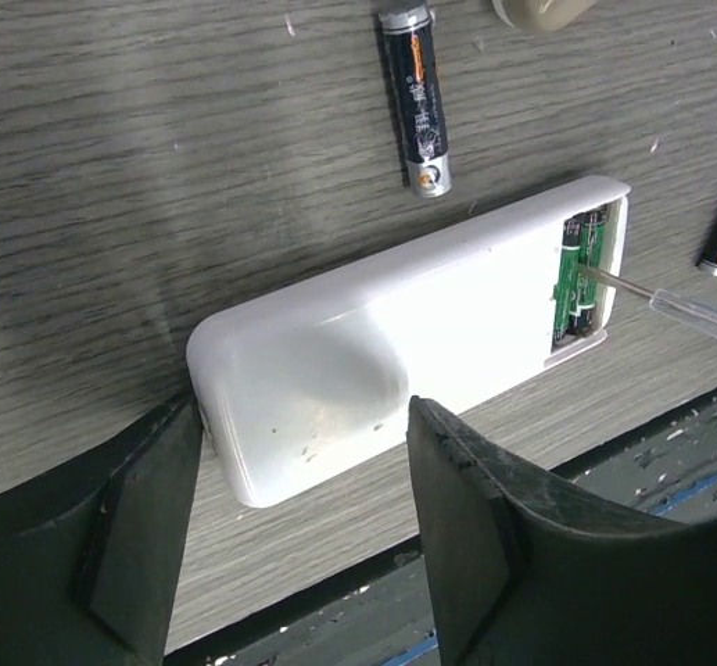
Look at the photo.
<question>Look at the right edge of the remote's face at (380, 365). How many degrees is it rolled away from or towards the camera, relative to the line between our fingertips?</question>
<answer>27 degrees away</answer>
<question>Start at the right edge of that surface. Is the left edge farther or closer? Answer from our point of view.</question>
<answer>closer</answer>
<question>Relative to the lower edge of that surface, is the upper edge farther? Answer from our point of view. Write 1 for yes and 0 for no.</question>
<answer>0</answer>
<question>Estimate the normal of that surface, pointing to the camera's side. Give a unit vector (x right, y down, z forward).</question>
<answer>[0.51, 0.41, -0.75]</answer>
